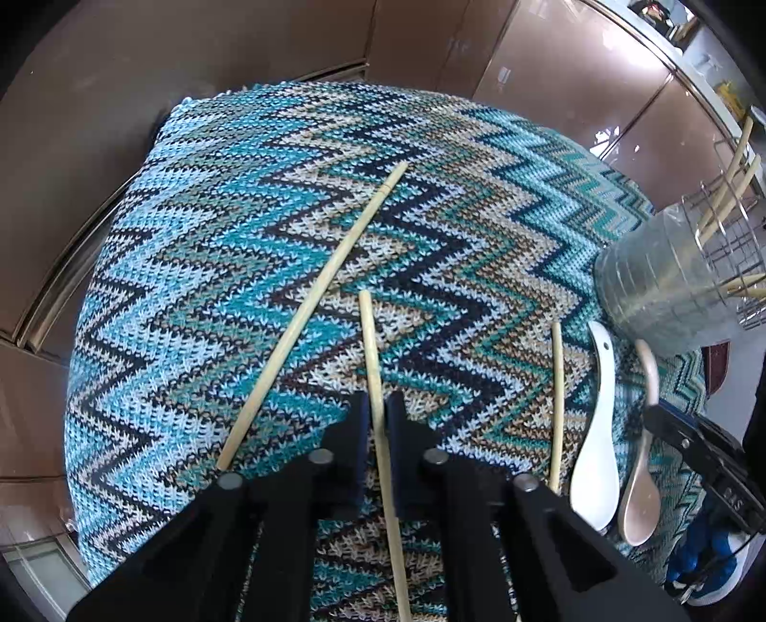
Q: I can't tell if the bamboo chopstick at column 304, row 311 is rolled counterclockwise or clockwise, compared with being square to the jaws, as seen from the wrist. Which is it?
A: clockwise
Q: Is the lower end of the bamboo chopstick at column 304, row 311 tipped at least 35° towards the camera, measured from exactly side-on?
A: no
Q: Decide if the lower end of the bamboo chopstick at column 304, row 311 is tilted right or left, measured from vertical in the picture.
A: left
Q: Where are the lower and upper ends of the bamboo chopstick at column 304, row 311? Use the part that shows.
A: column 220, row 469 and column 405, row 161
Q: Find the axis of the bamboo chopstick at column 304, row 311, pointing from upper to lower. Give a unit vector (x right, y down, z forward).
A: (-0.43, 0.83, -0.37)
